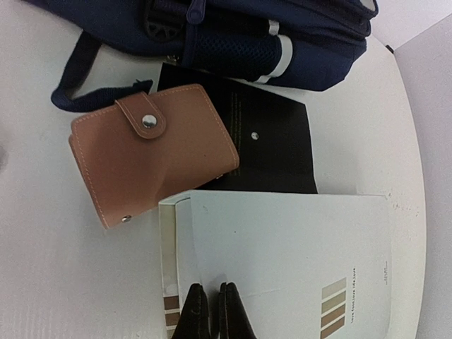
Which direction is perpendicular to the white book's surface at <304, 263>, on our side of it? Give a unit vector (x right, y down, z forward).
[0.51, -0.26, -0.82]

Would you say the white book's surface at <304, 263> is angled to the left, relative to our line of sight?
No

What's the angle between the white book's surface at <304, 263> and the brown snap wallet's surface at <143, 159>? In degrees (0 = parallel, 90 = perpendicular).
9 degrees

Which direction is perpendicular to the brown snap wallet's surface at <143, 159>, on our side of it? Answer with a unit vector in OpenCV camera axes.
[0.37, -0.24, -0.90]

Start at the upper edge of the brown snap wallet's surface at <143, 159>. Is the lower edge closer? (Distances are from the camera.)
Yes

